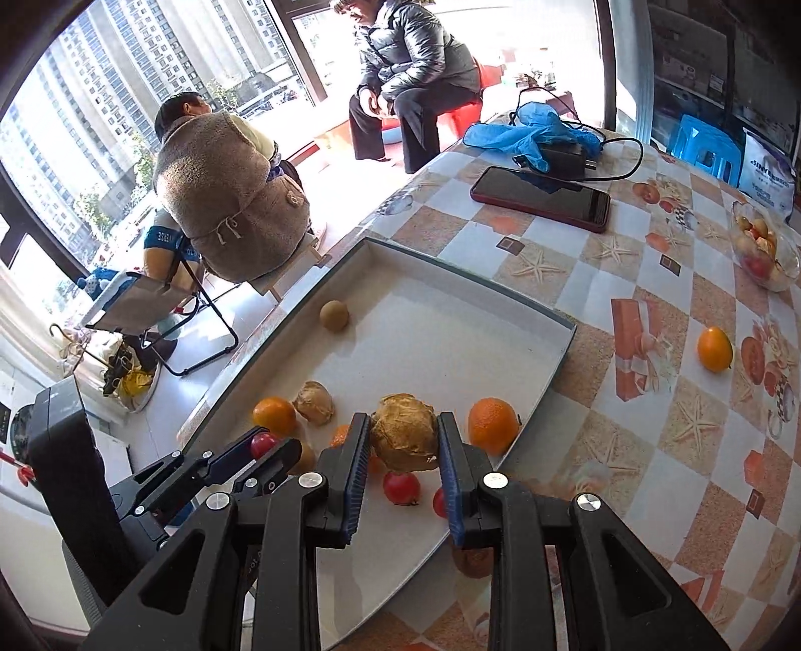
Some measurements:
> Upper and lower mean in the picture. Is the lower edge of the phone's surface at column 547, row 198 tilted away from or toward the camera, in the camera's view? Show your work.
Normal (right, down, forward): (-0.27, -0.52, -0.81)
Result: toward
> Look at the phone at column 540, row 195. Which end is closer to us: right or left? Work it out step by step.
Ends: left column 471, row 179; right column 608, row 217
Axis, right to left (right, down, forward): (-0.78, -0.37, 0.50)
Result: right
